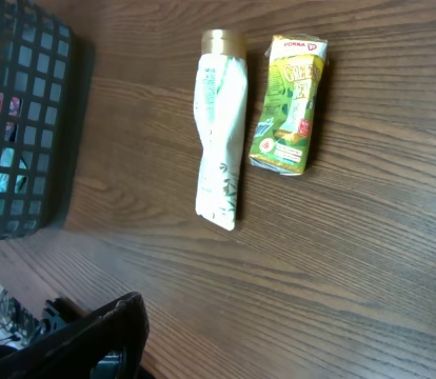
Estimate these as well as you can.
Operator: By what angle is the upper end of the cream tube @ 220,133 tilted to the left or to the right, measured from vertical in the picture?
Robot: 1 degree right
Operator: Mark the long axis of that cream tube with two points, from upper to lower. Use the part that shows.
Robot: 223,30 and 218,230
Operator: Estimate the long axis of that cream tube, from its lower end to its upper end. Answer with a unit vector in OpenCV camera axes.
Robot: x=0.02, y=-0.99, z=-0.16
